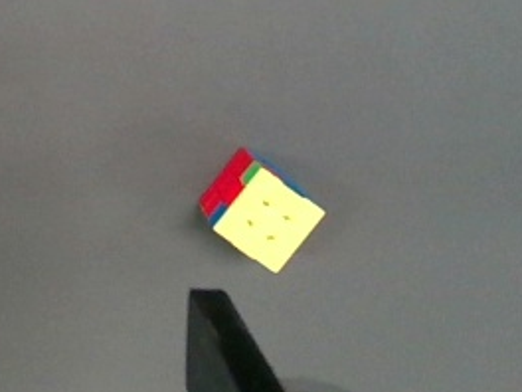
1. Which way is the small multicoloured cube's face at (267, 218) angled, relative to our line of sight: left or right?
Right.
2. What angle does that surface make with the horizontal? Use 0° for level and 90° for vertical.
3°.
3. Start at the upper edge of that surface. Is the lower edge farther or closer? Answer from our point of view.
Farther.
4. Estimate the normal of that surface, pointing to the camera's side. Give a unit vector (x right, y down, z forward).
x=0.22, y=0.32, z=-0.92
